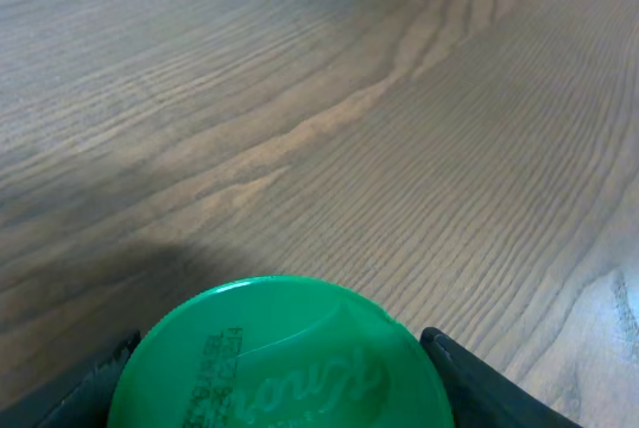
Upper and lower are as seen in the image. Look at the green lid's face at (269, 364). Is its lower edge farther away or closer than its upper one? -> Closer.
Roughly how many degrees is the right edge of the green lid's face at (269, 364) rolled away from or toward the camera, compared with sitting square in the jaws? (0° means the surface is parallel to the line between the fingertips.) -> 0°.
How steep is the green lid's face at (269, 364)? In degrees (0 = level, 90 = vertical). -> 11°.
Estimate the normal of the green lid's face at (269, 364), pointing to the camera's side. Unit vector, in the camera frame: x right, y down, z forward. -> [0.10, -0.57, -0.81]
